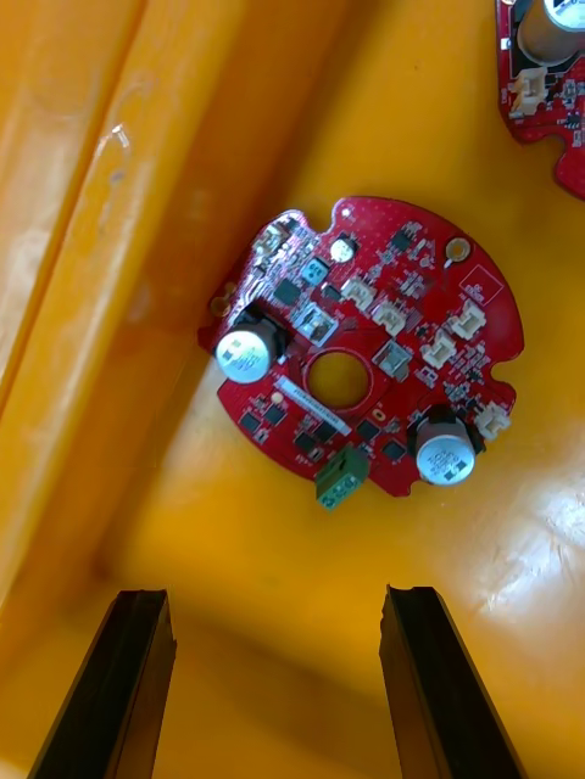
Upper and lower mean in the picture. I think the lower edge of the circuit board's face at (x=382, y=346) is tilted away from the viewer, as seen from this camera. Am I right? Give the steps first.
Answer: Normal (right, down, forward): (-0.17, 0.40, -0.90)
Result: Yes.
